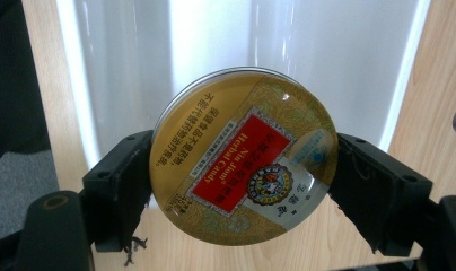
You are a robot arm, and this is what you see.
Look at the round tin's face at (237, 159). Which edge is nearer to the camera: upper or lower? The upper edge
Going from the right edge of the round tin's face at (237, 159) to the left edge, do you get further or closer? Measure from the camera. Closer
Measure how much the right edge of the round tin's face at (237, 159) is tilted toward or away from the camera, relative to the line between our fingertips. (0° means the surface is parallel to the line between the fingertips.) 4 degrees away from the camera
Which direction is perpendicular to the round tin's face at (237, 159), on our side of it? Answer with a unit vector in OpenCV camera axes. (0.11, 0.31, -0.95)
